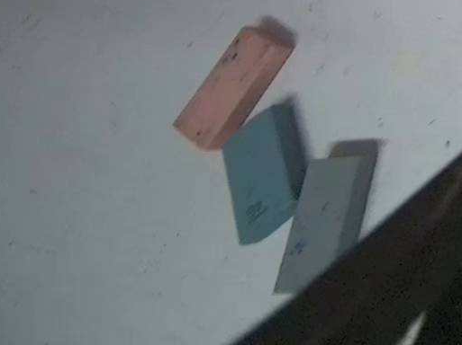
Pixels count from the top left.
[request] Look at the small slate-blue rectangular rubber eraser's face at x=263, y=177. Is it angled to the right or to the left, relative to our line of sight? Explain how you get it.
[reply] Normal (right, down, forward): [-0.75, -0.08, -0.66]
Result: Left.
